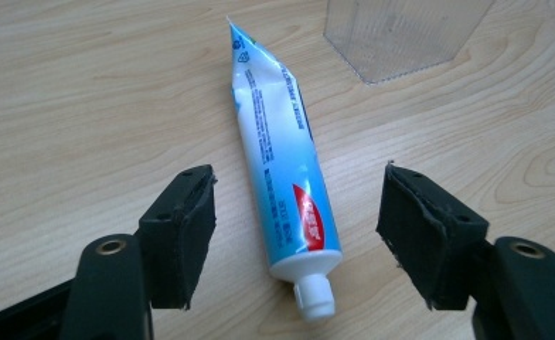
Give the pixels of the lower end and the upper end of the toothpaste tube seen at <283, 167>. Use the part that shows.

<320, 318> and <246, 16>

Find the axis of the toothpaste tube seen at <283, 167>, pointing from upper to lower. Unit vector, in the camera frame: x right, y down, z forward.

(0.19, 0.83, -0.53)

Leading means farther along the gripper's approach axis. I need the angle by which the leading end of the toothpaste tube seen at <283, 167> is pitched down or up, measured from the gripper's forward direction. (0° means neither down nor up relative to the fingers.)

40 degrees up.

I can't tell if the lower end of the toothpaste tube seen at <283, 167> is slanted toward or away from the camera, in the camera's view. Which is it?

Toward the camera.

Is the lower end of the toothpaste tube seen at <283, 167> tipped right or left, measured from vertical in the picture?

Right.

